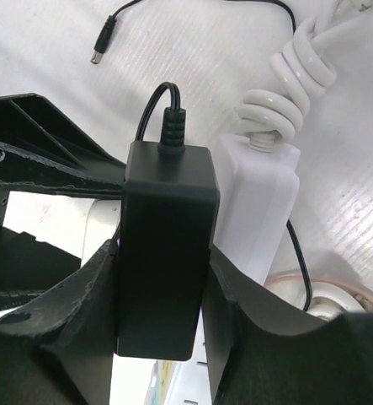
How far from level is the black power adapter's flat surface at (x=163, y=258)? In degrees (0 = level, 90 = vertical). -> 22°.
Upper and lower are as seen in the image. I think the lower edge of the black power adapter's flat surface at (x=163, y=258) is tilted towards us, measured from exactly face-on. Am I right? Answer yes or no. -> No.
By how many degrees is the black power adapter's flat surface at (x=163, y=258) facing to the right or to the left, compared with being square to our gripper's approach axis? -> Left by 1°.
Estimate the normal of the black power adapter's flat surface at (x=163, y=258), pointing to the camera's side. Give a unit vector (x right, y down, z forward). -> [0.03, 0.35, -0.94]
